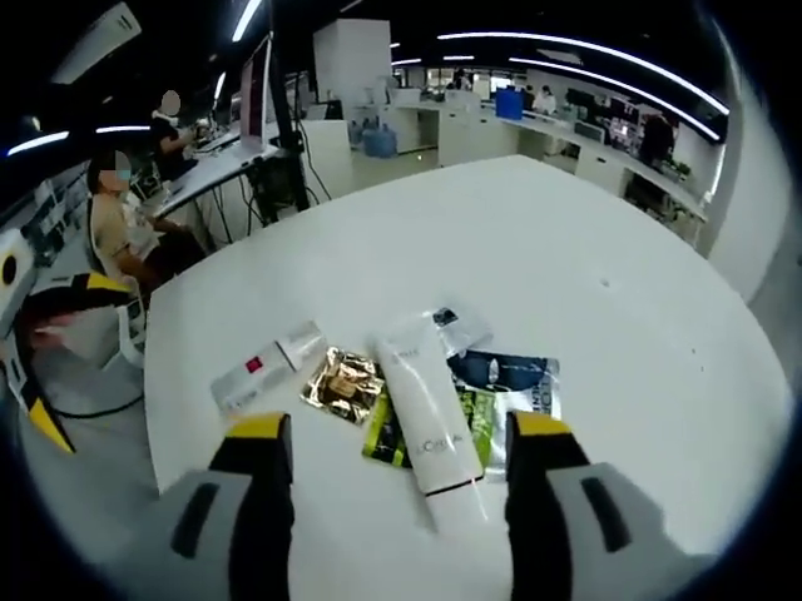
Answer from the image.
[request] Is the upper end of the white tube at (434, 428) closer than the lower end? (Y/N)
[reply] N
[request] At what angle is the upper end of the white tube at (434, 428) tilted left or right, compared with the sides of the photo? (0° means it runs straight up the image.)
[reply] 14 degrees left
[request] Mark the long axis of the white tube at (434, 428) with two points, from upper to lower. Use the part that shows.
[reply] (407, 322) and (461, 531)
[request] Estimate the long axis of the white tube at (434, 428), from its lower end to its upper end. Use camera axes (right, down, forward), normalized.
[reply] (-0.18, -0.70, 0.69)
